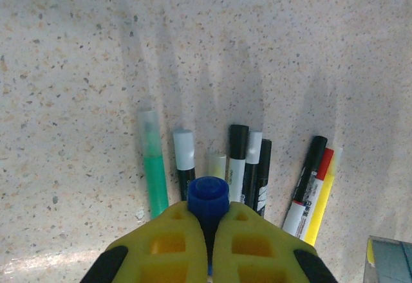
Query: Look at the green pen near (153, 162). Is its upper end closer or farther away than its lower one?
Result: closer
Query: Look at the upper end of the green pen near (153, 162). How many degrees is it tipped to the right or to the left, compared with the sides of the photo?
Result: left by 8 degrees
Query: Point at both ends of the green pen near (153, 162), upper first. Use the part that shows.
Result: (146, 109) and (161, 216)
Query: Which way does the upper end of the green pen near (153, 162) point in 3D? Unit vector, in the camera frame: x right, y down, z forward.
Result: (-0.08, -0.96, -0.27)
